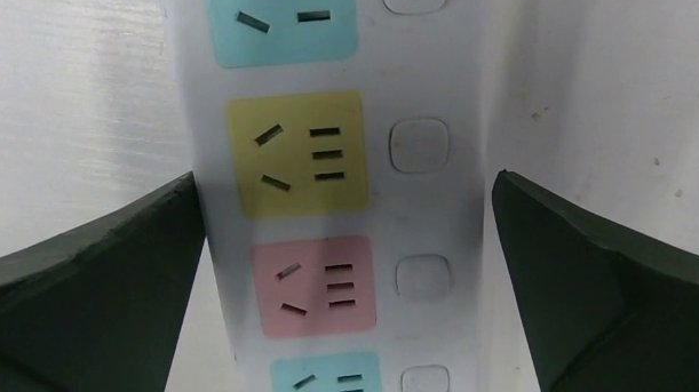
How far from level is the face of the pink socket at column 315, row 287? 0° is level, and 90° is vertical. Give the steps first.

Normal (right, down, forward): [0.03, 0.46, -0.89]
Up: [0.03, 0.48, -0.88]
Result: 1°

